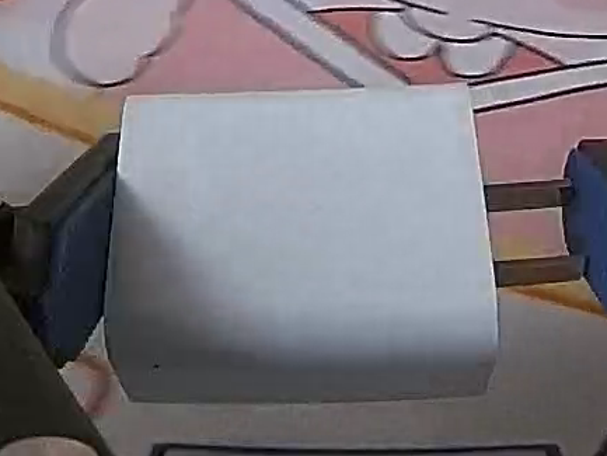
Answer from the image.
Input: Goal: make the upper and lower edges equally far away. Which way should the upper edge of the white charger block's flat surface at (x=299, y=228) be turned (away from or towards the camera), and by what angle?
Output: Turn it towards the camera by 22 deg
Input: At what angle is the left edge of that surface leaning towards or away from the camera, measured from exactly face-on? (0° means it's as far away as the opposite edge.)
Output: Away from the camera by 2 deg
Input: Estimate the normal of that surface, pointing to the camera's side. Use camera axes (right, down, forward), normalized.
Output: x=-0.03, y=-0.38, z=-0.93
